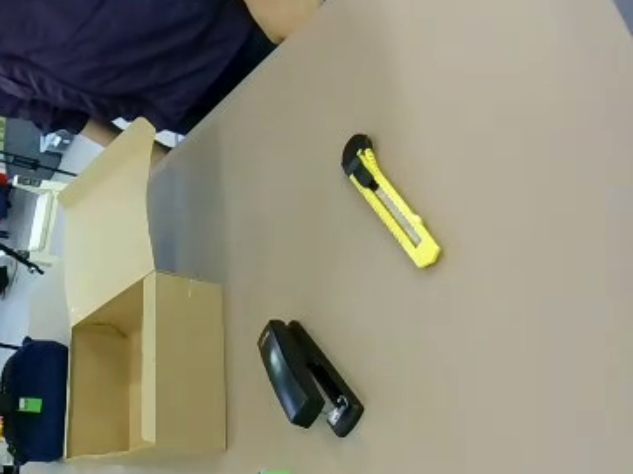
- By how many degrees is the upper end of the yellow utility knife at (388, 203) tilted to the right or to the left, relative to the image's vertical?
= Left by 38°.
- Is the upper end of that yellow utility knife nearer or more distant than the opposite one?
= More distant.
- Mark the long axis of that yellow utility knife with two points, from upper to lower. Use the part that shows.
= (342, 145) and (432, 263)
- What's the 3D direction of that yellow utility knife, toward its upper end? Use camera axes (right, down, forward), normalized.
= x=-0.42, y=-0.66, z=0.63
